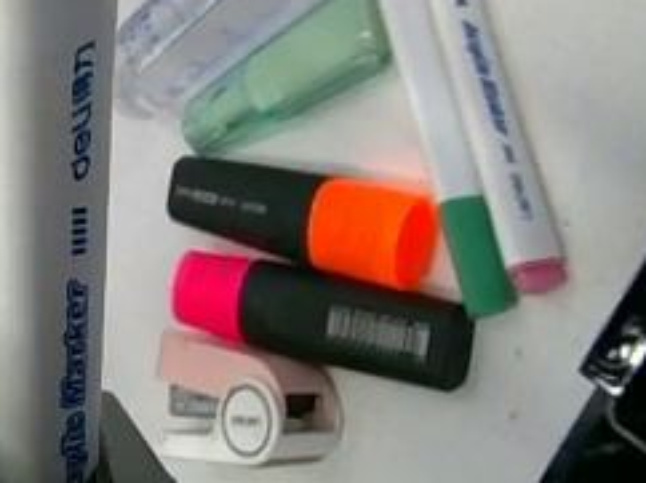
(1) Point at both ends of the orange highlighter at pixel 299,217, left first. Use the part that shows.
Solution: 170,184 and 435,251
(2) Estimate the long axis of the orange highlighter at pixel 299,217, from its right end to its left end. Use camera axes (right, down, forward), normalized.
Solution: [-0.71, -0.20, 0.68]
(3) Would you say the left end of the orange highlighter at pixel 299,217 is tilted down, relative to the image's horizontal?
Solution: no
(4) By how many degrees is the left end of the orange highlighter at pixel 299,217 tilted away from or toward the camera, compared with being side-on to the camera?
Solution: away by 45 degrees
